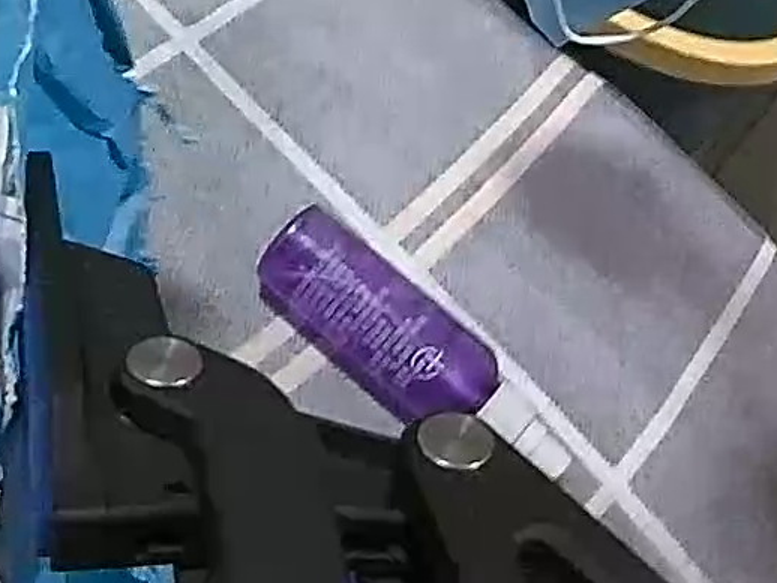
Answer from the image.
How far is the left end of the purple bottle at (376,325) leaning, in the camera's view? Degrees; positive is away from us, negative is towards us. 4
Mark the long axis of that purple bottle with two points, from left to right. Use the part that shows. (274,235) and (477,414)
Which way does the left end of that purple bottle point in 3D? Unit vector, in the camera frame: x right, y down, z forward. x=-0.75, y=-0.65, z=0.08
